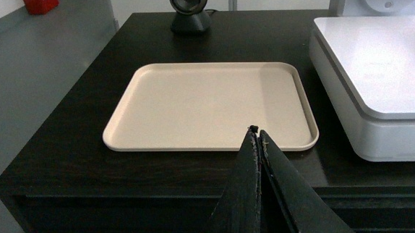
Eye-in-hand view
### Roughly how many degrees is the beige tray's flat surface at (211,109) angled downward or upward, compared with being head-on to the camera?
Up by 50 degrees.

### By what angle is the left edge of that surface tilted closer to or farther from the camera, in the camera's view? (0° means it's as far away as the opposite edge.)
Farther by 7 degrees.

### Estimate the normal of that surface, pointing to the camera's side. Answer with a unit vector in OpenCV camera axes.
(-0.08, -0.75, -0.65)

